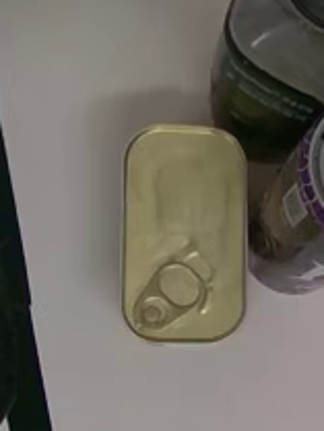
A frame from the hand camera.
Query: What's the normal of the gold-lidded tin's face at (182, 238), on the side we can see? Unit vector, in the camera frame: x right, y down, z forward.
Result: (0.02, -0.17, -0.98)
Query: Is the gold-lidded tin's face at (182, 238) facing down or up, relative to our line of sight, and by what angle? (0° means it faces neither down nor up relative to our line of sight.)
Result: up by 8°
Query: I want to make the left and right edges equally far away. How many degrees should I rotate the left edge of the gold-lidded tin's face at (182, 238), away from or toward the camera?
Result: turn it away from the camera by 3°
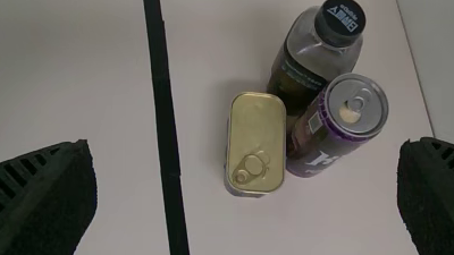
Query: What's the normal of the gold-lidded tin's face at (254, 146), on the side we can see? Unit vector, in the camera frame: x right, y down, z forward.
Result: (0.09, -0.27, -0.96)
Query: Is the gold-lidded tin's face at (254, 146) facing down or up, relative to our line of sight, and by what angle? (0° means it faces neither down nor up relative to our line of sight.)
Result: up by 14°
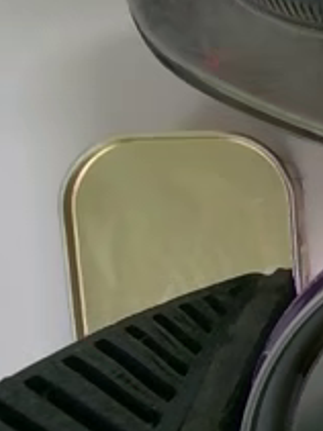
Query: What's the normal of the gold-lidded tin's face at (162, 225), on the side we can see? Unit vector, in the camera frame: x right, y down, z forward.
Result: (-0.28, 0.09, -0.96)
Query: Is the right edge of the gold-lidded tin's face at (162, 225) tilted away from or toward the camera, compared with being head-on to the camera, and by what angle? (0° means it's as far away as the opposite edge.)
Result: toward by 16°
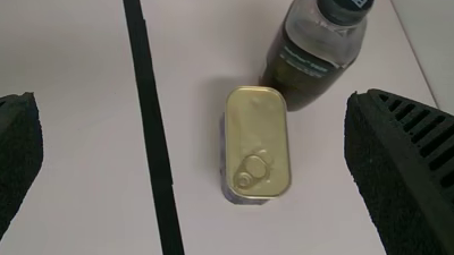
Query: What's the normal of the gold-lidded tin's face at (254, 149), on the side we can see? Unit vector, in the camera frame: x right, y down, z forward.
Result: (0.14, -0.30, -0.94)
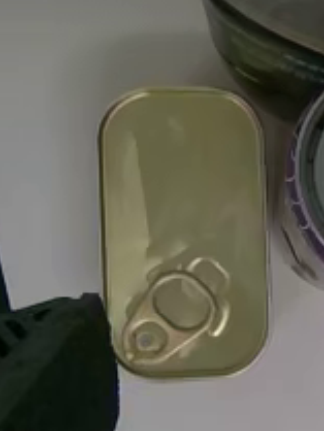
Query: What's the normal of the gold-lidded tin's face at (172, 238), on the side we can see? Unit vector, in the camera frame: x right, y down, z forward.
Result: (-0.14, -0.06, -0.99)
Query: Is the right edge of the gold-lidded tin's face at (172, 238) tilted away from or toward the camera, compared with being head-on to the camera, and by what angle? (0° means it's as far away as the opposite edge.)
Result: toward by 7°
